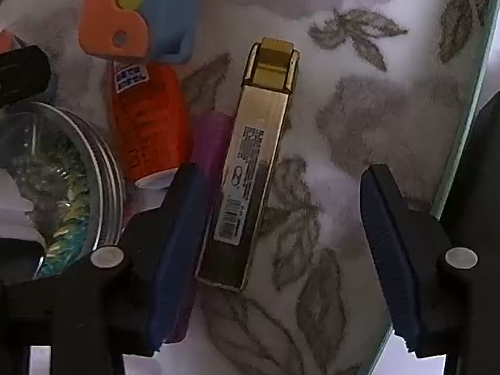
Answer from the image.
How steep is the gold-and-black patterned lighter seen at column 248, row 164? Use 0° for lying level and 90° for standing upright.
1 degree.
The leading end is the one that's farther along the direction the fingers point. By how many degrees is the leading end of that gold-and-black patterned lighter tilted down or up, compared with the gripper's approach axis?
Up by 59 degrees.
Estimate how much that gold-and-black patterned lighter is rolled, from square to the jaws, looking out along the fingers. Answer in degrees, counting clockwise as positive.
15
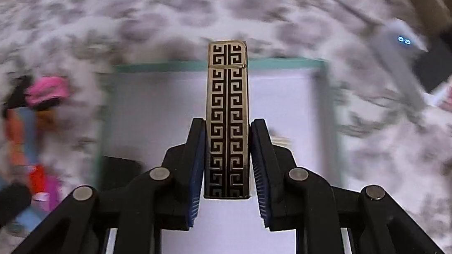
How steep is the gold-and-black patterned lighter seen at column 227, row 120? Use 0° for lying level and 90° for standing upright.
4 degrees.
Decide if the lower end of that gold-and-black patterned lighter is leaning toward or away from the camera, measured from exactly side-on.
Toward.
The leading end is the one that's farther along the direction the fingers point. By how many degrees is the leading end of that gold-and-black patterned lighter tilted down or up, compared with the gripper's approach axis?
Up by 47 degrees.
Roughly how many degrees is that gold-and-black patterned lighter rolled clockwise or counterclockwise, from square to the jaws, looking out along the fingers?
0 degrees.
